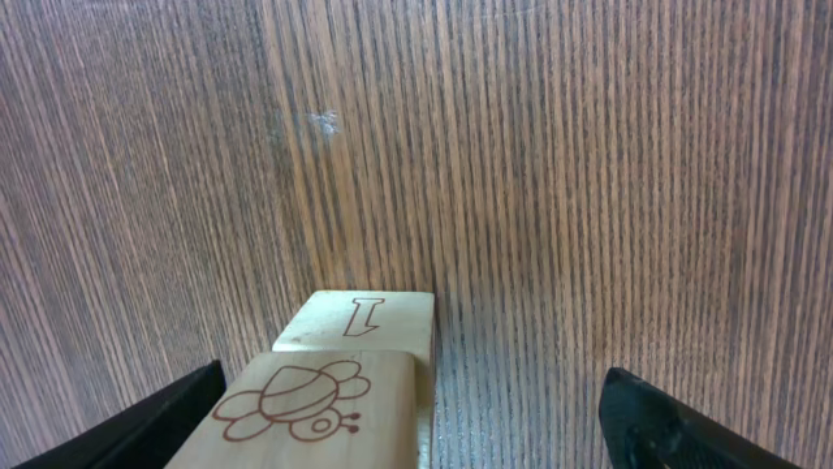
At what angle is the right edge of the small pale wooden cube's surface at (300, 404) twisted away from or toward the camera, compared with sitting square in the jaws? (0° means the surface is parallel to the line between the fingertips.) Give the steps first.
Normal (right, down, forward): x=-0.05, y=-0.95, z=-0.30
Line between the fingertips: x=1.00, y=0.01, z=0.00
Result: Toward by 3 deg.
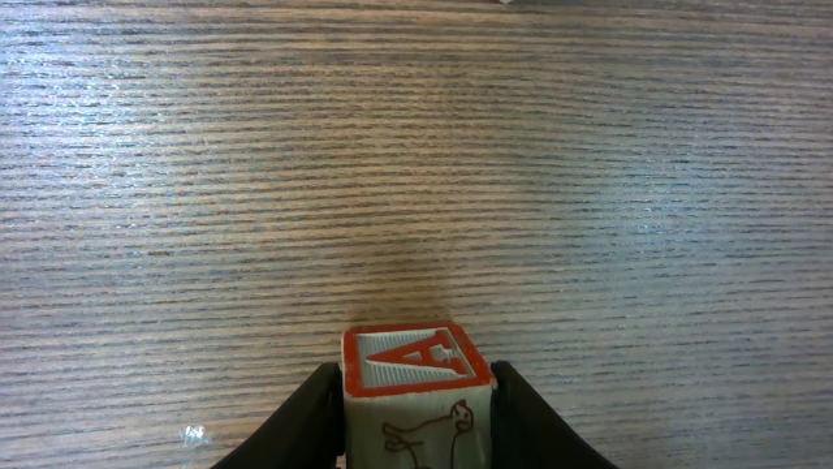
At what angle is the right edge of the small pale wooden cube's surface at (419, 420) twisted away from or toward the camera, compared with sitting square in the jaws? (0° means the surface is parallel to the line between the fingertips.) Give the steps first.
Normal (right, down, forward): x=0.11, y=0.08, z=-0.99
Line between the fingertips: x=1.00, y=0.01, z=0.00
Result: Away by 6 deg.
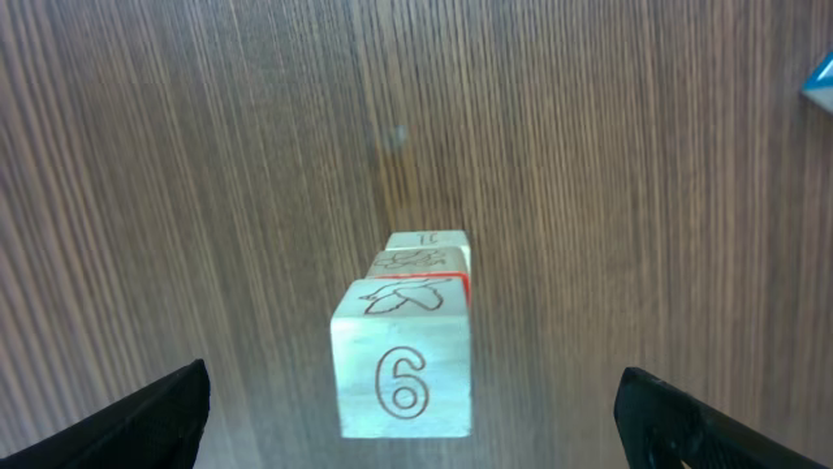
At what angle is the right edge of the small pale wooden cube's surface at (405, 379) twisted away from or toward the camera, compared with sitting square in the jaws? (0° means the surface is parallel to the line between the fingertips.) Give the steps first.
Normal (right, down, forward): x=-0.04, y=0.20, z=-0.98
Line between the fingertips: x=1.00, y=0.01, z=0.00
Result: Toward by 2 deg.
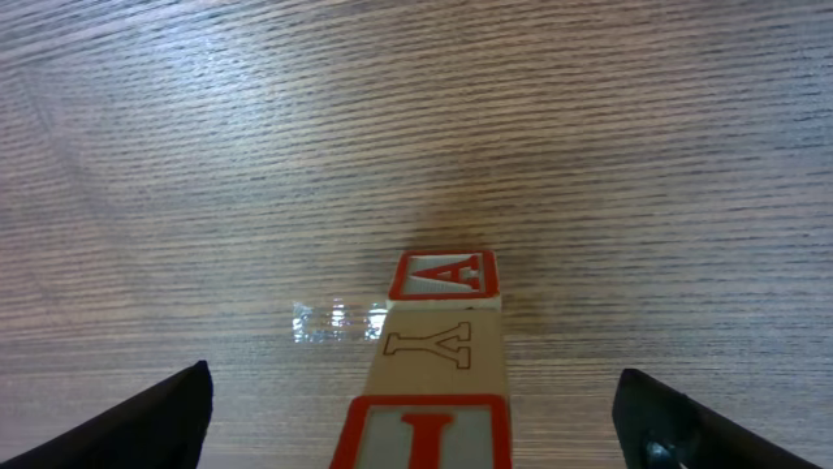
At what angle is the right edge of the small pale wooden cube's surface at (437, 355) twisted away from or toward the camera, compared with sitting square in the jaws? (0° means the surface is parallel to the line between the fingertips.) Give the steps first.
Normal (right, down, forward): x=-0.09, y=-0.89, z=-0.44
Line between the fingertips: x=1.00, y=0.01, z=0.00
Result: Toward by 6 deg.
